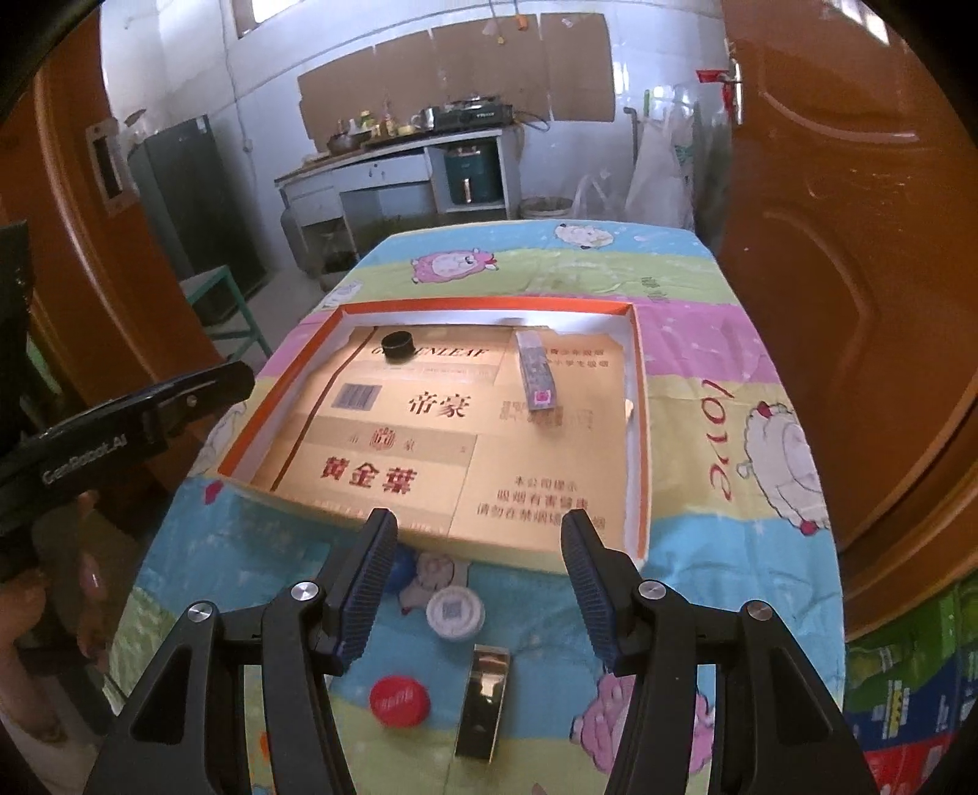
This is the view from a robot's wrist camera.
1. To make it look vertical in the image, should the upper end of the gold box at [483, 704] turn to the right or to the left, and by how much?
Turn it 13° left
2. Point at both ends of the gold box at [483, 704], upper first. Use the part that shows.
[495, 647] and [470, 759]
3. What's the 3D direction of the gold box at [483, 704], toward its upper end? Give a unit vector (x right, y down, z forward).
x=0.18, y=-0.71, z=0.68
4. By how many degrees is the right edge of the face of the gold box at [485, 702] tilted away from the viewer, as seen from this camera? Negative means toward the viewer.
-8
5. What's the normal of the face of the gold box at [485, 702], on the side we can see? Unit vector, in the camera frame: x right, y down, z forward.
x=-0.13, y=-0.70, z=-0.70
